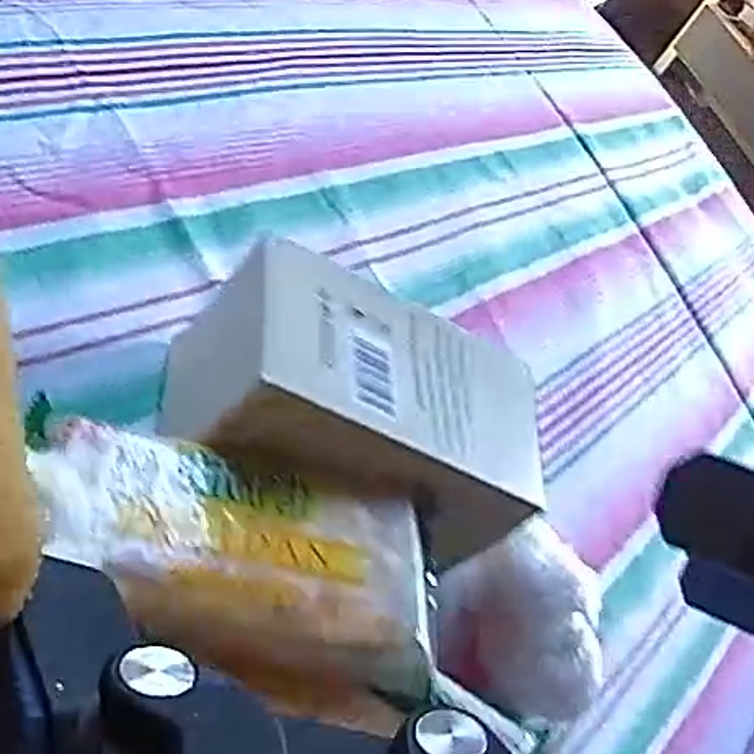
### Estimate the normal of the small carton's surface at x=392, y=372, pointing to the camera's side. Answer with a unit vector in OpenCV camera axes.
[0.62, -0.53, -0.58]

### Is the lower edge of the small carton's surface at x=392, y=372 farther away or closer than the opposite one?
closer

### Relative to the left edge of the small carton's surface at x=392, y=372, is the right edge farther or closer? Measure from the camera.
farther

